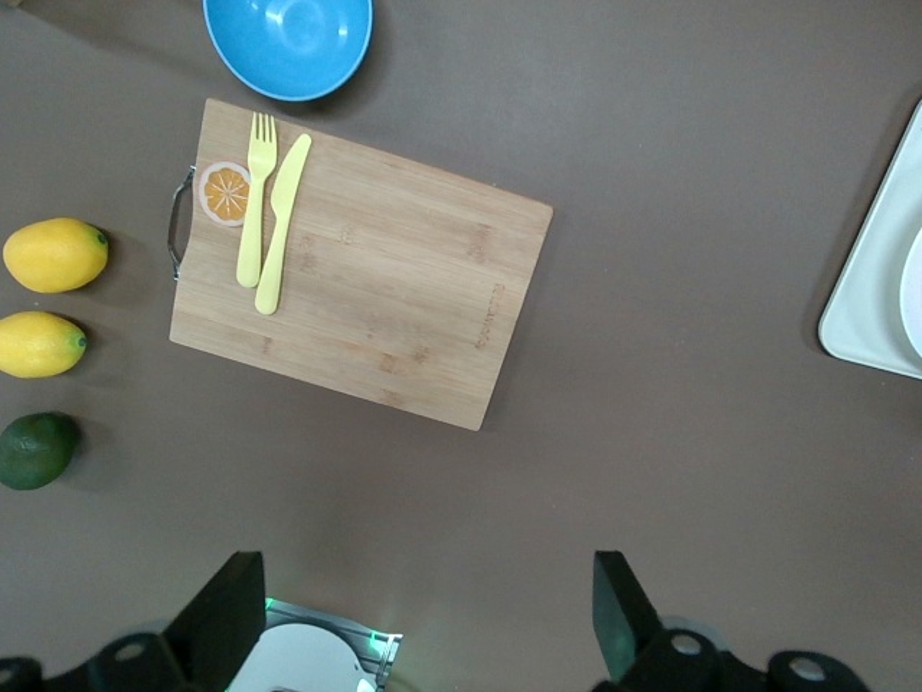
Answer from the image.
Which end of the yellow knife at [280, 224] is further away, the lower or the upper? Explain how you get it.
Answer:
Ends: upper [297, 131]; lower [265, 314]
Axis, lower to upper (right, down, forward): [0.26, -0.93, -0.26]
Result: Lower
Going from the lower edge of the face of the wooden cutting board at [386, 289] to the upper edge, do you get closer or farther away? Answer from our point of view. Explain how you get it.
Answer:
Normal (right, down, forward): [-0.03, 0.27, -0.96]
Result: Closer
